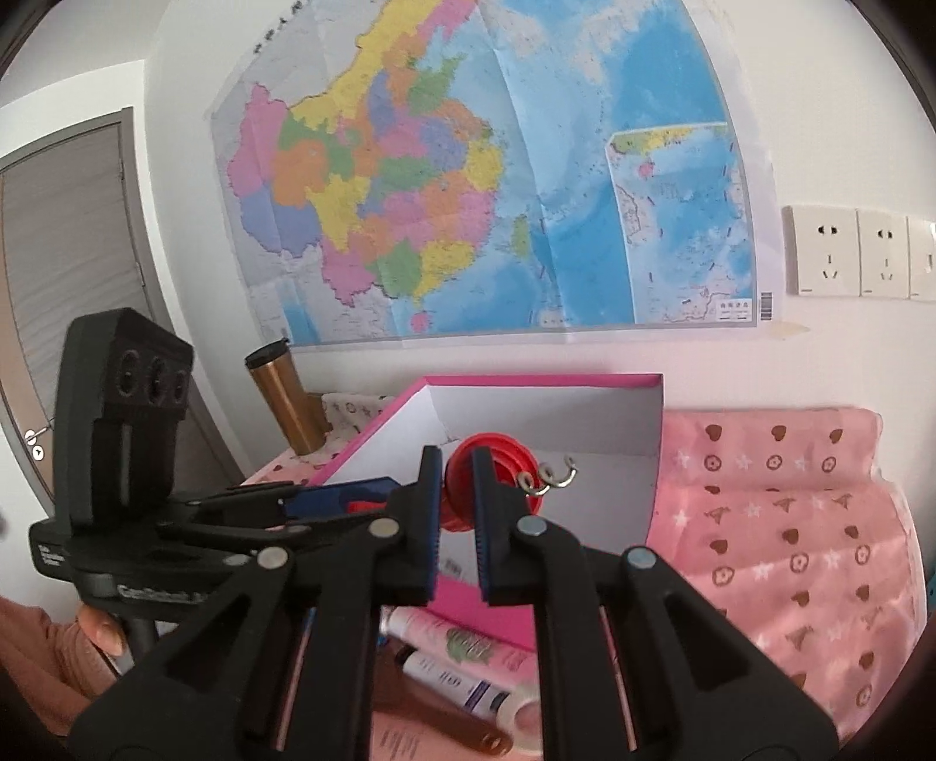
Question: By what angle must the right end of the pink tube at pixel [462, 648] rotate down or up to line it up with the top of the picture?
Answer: Turn it 23° up

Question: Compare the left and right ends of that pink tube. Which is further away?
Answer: Left

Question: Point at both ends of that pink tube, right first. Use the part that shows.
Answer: [542, 677] and [386, 610]

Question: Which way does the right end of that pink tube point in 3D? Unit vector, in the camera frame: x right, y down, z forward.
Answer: x=0.85, y=0.07, z=-0.52

